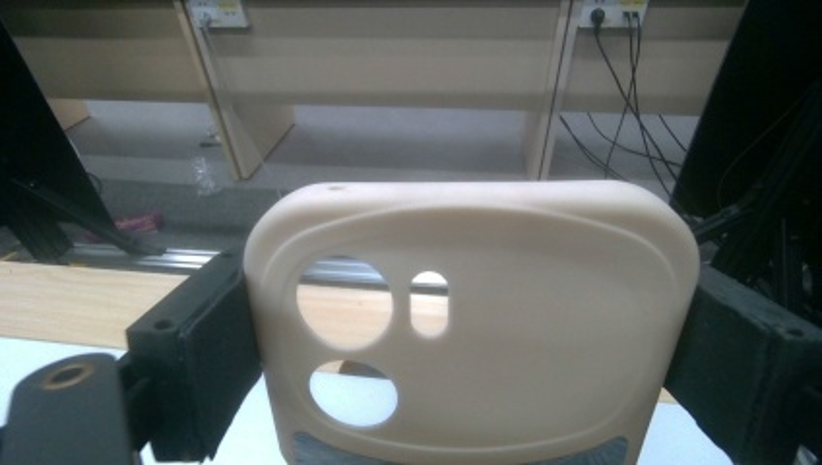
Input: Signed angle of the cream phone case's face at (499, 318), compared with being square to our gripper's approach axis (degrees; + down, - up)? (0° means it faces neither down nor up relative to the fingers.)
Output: 2
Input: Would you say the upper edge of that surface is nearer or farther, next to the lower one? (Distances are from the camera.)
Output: Nearer.
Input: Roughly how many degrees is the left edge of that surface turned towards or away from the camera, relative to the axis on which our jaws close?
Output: Away from the camera by 4 degrees.
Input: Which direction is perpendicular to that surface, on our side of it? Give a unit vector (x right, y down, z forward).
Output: x=-0.06, y=0.33, z=-0.94
